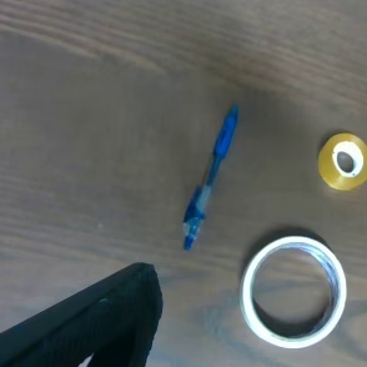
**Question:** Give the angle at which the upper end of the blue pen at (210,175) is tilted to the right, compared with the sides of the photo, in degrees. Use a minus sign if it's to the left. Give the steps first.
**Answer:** Ends: upper (237,106); lower (182,249)
Result: 21

